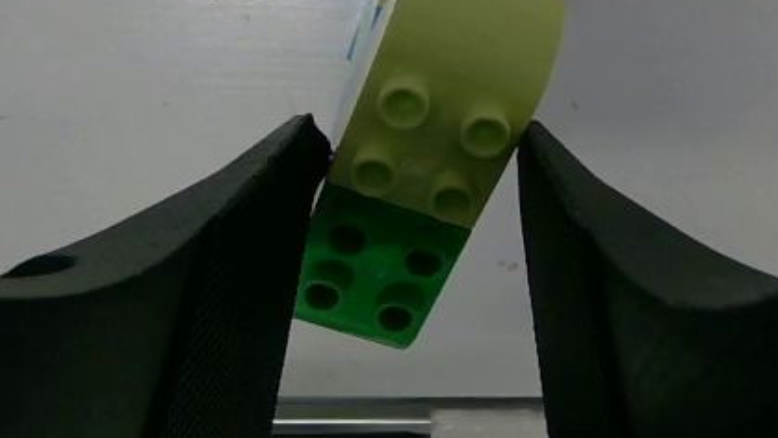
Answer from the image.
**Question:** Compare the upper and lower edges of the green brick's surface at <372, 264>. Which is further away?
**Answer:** The lower edge

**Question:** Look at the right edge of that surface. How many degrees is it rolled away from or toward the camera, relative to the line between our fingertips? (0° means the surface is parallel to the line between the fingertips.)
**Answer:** Away from the camera by 2°

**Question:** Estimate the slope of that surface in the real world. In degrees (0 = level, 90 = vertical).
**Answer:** 4°

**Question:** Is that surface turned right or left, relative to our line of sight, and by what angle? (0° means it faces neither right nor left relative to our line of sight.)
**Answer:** Left by 4°

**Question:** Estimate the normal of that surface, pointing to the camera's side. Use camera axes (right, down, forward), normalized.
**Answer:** [-0.03, 0.58, -0.81]

